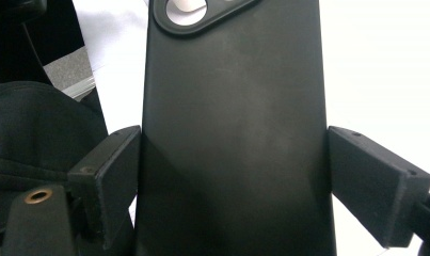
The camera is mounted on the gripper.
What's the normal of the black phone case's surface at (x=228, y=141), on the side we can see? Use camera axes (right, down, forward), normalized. x=-0.01, y=-0.13, z=-0.99
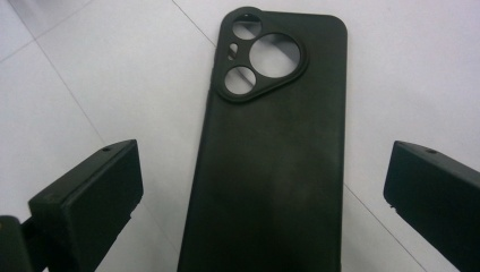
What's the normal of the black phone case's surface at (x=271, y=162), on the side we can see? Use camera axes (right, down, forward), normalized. x=-0.06, y=-0.27, z=-0.96
